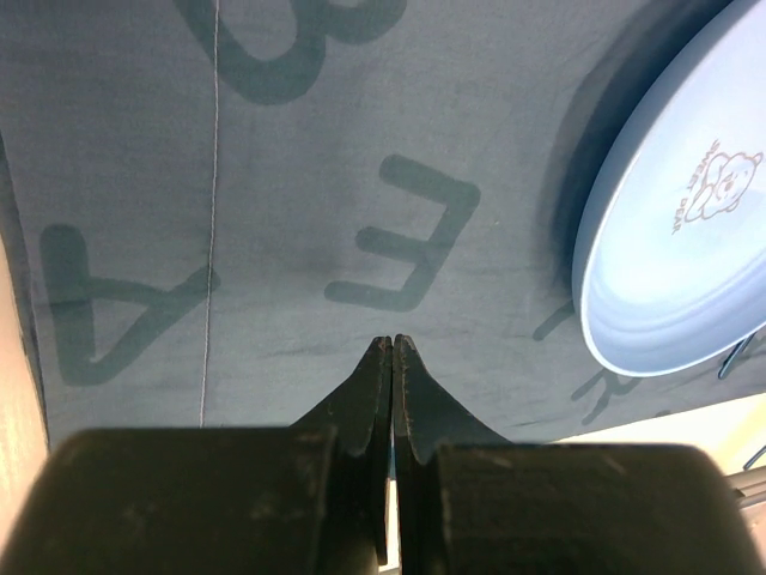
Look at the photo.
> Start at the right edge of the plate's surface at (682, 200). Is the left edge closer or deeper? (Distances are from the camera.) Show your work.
Normal (right, down, forward): [0.36, 0.56, -0.74]
Result: Closer
